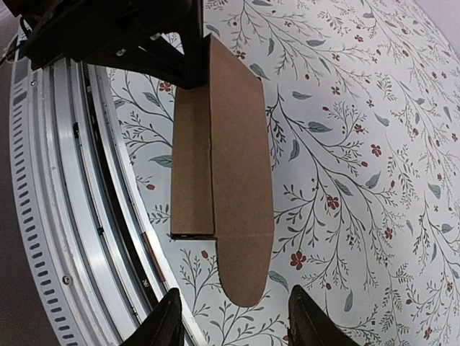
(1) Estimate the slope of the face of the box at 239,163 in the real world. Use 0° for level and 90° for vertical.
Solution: 52°
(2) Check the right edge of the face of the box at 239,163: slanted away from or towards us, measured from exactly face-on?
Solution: away from us
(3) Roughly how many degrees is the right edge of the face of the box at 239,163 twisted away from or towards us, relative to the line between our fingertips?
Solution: away from us by 57°
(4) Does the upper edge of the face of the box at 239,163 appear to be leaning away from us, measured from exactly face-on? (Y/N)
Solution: Y
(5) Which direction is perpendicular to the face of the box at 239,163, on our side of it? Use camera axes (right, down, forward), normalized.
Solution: (0.83, -0.17, -0.54)
